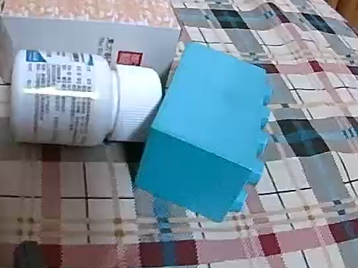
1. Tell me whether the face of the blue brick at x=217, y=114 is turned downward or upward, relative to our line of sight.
Up.
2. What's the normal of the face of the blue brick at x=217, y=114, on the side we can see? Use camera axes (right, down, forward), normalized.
(0.26, -0.68, -0.69)
